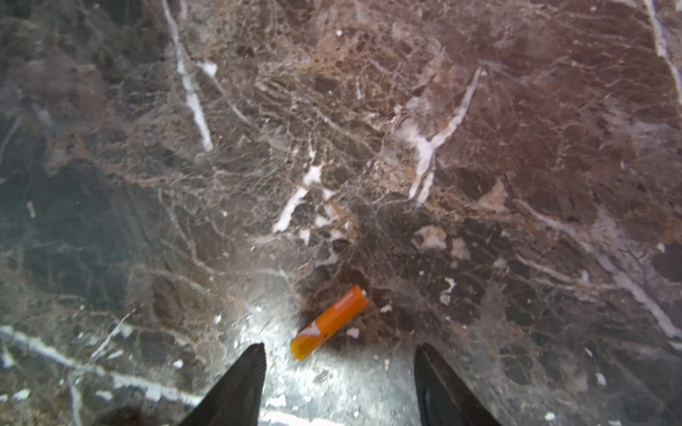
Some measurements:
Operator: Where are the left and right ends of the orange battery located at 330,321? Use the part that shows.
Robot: 292,353 and 364,292
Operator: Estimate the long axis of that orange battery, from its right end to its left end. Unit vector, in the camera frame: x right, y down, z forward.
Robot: x=-0.78, y=0.63, z=-0.01
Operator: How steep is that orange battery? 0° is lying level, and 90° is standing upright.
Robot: 1°.
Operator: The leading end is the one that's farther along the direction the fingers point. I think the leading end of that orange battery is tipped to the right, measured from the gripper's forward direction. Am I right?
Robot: Yes.
